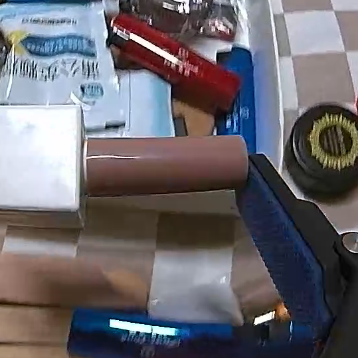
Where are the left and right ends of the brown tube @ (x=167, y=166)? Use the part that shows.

(x=85, y=171) and (x=247, y=158)

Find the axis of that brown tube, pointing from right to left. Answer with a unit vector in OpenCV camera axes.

(-0.98, 0.08, -0.20)

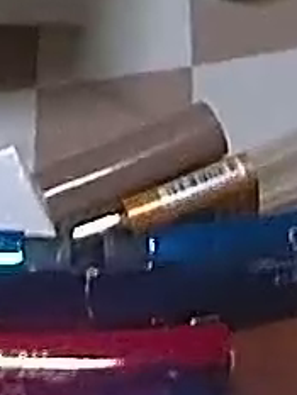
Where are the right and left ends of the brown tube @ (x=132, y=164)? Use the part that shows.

(x=219, y=123) and (x=43, y=202)

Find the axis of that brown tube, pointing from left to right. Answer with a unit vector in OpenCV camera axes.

(0.89, -0.41, 0.20)

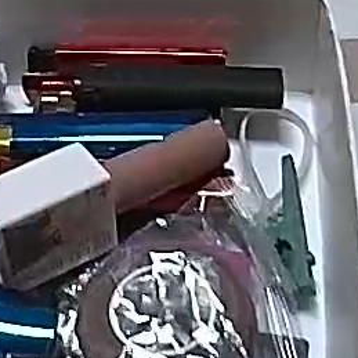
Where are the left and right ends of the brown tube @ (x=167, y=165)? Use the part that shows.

(x=106, y=190) and (x=228, y=140)

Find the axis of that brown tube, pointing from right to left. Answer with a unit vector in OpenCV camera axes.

(-0.82, 0.35, -0.46)

